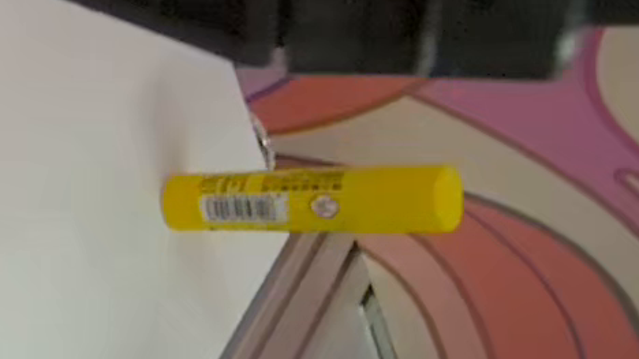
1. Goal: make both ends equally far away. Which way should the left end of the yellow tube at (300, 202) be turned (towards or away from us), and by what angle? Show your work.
Ends: left (161, 204); right (464, 201)
Axis, right to left (right, down, forward): x=-0.96, y=0.03, z=0.30
Result: turn it 18 degrees towards us
